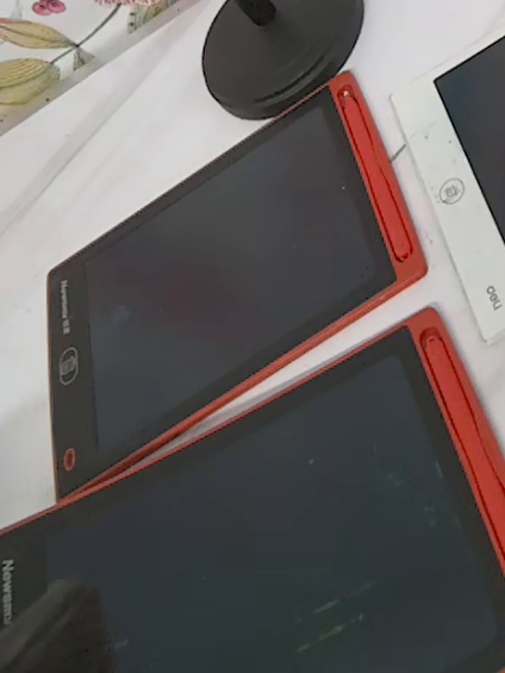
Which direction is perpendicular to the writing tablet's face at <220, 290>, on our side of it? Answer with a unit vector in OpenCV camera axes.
x=-0.59, y=-0.36, z=-0.72
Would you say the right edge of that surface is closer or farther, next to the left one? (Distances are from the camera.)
Closer.
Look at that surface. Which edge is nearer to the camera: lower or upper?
Lower.
